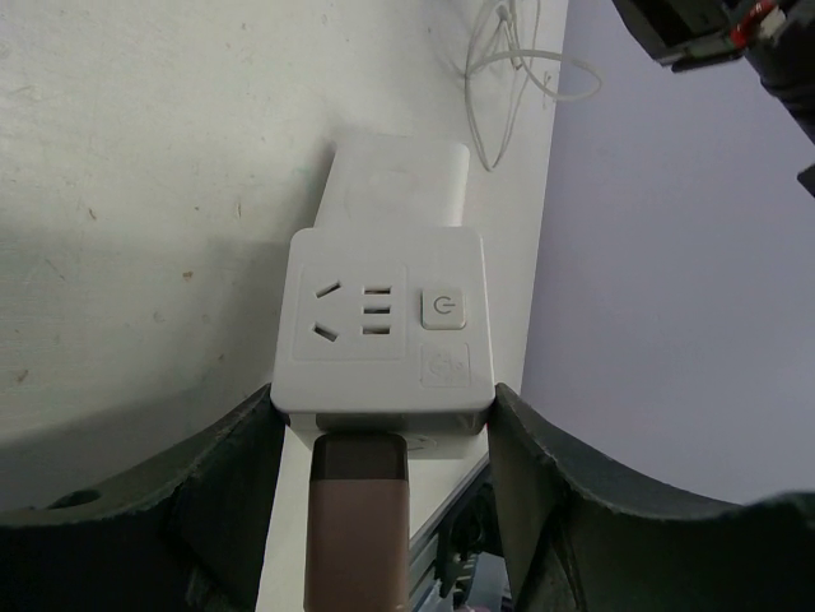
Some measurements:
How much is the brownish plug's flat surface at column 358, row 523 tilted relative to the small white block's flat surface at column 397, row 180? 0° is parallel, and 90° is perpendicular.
5 degrees

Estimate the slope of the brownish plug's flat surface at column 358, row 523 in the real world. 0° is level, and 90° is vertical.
72 degrees

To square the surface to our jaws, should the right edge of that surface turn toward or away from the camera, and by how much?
turn it 1 degree toward the camera

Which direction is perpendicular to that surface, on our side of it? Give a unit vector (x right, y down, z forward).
x=0.02, y=-0.47, z=-0.88

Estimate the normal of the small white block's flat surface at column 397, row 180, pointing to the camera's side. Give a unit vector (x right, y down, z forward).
x=-0.05, y=-0.53, z=-0.85

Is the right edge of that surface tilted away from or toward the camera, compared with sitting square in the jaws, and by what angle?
3 degrees toward the camera

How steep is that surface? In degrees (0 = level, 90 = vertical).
77 degrees

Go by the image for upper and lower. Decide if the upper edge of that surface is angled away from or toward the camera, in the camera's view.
away from the camera

